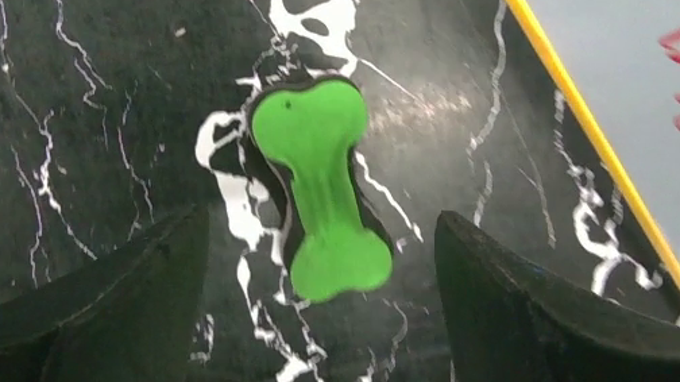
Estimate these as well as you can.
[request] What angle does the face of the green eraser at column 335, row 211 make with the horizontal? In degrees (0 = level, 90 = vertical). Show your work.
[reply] Normal (right, down, forward): x=0.13, y=0.37, z=-0.92
Up: x=0.18, y=0.37, z=-0.91
Result: 3 degrees.
